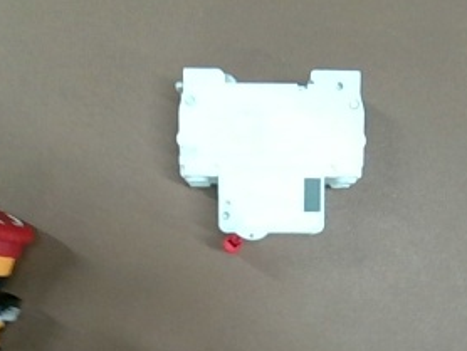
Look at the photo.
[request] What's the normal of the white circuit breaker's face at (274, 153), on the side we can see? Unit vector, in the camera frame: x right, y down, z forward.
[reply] [-0.03, -0.10, -0.99]
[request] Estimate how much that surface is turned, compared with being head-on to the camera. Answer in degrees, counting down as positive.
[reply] -8
